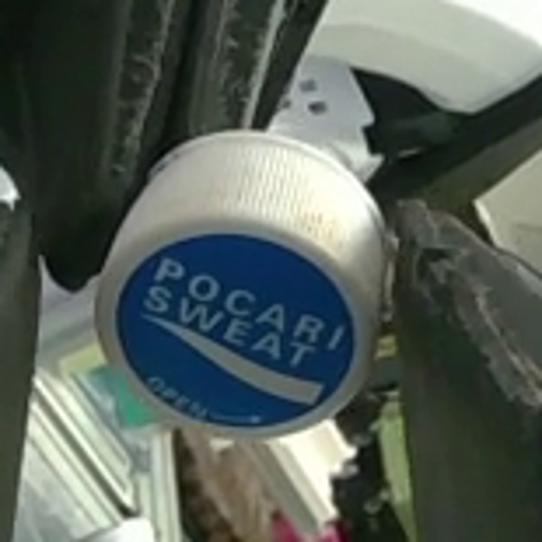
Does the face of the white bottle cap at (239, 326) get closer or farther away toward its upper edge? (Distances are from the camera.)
closer
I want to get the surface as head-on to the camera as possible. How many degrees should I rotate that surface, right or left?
turn it right by 11 degrees
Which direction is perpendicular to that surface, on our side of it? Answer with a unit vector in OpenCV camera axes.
(-0.13, 0.54, -0.83)
